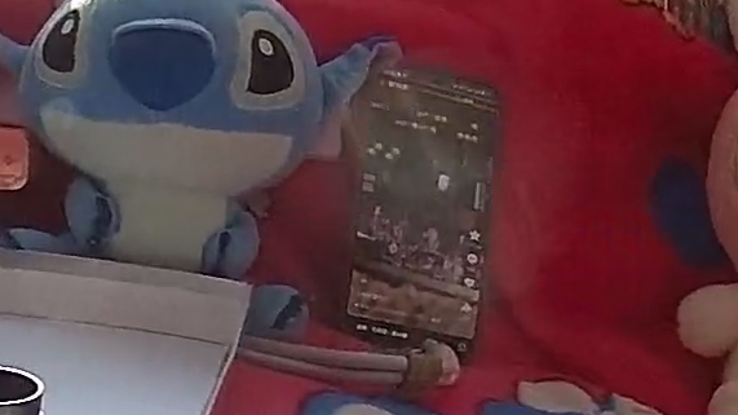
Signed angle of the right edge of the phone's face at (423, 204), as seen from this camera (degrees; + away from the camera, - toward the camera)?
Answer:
12
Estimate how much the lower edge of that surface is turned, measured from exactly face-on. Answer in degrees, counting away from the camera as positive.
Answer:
-13
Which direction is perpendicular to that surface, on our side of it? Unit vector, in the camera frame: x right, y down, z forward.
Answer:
x=0.14, y=-0.21, z=-0.97
